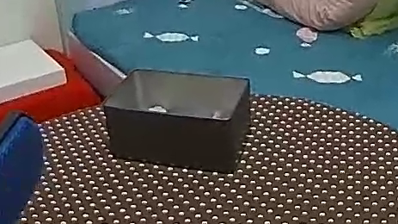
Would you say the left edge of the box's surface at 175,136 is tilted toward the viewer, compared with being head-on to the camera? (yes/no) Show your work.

Normal (right, down, forward): x=-0.28, y=0.51, z=-0.81
Result: No.

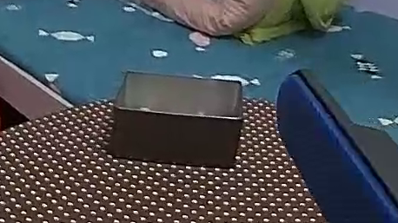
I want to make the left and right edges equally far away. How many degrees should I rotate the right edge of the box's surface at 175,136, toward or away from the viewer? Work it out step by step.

Normal (right, down, forward): x=-0.01, y=0.51, z=-0.86
Result: Turn it 4 degrees away from the viewer.

